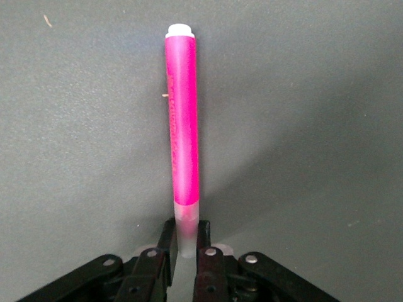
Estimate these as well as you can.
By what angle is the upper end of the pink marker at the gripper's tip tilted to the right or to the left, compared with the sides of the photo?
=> 2° left
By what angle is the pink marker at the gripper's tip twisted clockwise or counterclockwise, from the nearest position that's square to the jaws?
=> 0°
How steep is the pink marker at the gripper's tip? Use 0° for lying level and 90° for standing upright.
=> 3°
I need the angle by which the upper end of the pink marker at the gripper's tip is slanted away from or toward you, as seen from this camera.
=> 17° toward
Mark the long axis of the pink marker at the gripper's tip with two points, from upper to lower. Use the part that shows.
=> [179, 24] and [188, 257]
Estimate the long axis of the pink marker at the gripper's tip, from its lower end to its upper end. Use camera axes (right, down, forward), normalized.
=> x=-0.02, y=-0.96, z=-0.27
